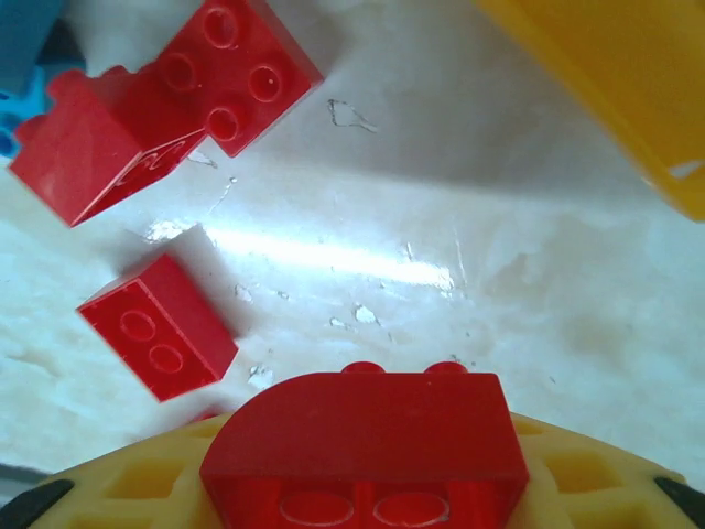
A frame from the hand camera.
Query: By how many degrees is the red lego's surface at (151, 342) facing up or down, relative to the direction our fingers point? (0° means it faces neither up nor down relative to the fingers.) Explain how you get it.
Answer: Normal (right, down, forward): (-0.09, 0.43, -0.90)
Fingers: (0.00, -0.42, 0.91)
Result: 0 deg
